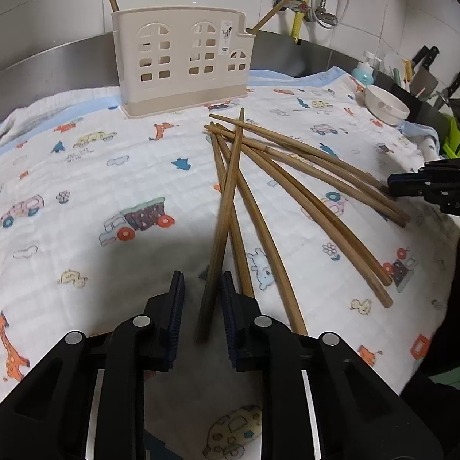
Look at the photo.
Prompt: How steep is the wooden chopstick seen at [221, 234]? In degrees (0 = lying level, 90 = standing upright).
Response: 1°

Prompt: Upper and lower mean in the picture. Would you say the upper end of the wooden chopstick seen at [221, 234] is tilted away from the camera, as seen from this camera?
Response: yep

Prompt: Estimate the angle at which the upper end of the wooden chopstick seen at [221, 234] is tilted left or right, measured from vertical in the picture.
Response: right by 10°

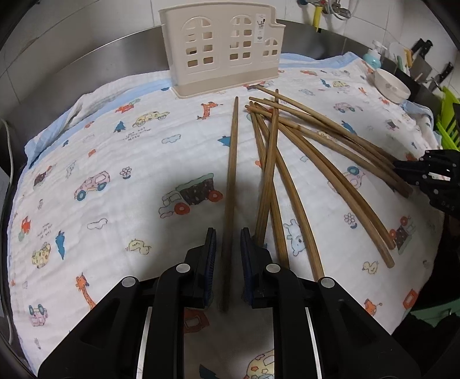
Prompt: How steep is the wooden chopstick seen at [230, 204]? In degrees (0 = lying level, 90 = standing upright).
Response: 0°

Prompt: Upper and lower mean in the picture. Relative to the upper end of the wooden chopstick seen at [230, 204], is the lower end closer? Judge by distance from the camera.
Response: yep

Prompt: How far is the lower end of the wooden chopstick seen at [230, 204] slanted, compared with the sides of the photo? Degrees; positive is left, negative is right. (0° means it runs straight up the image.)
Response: 3

